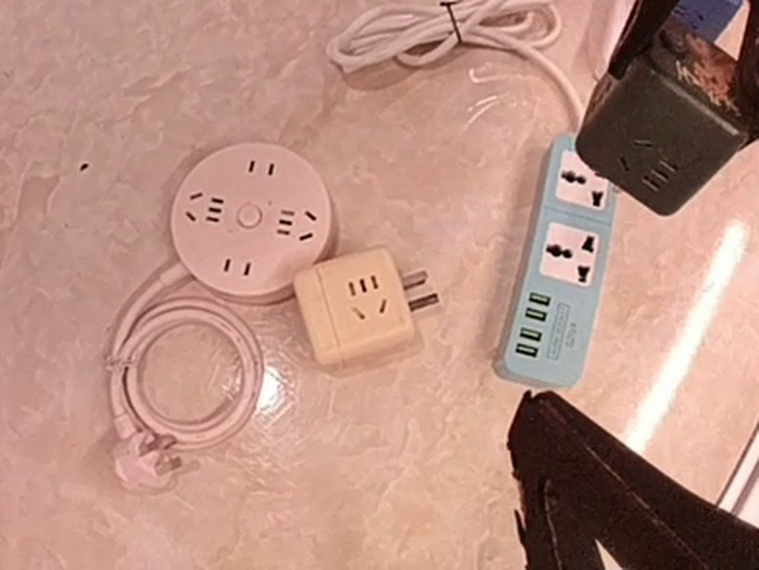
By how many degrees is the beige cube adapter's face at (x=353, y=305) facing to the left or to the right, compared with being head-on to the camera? 1 degree to the right
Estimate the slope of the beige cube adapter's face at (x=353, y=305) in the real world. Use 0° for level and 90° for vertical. 2 degrees
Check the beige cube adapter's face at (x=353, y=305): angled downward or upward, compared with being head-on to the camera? upward
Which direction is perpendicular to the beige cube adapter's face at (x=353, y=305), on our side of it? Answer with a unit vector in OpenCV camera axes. (0.06, -0.21, -0.97)
